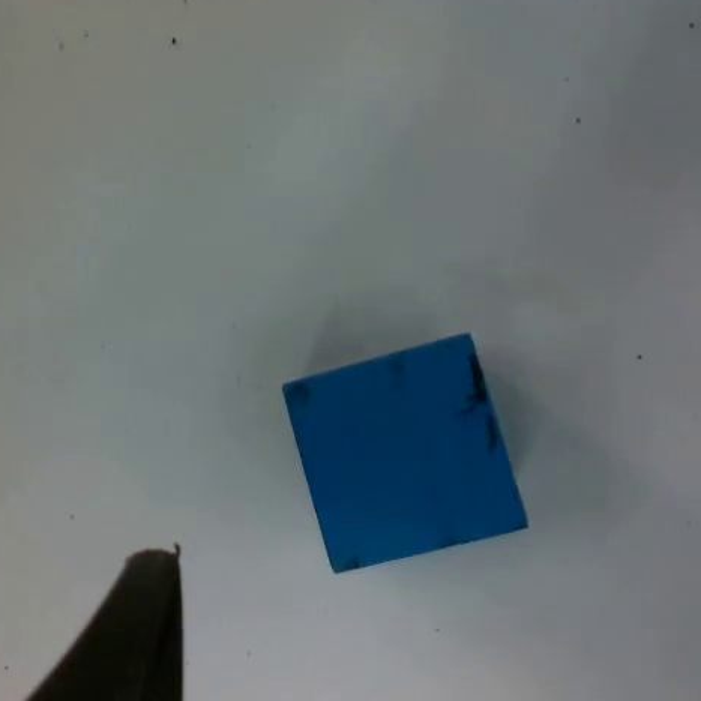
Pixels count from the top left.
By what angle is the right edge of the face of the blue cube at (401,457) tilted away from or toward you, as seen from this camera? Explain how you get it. Normal (right, down, forward): x=-0.05, y=-0.11, z=-0.99
Result: 0 degrees.
